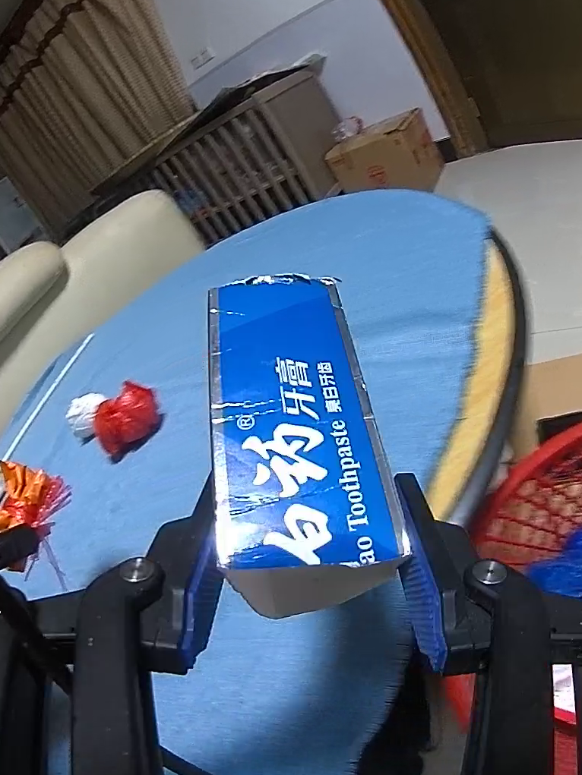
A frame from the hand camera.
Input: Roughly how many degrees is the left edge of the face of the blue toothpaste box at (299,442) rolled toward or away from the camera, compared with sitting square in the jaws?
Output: 0°.
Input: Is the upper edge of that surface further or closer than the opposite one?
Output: Further.
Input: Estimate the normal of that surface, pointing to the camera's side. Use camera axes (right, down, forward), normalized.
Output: x=-0.01, y=-0.65, z=-0.76
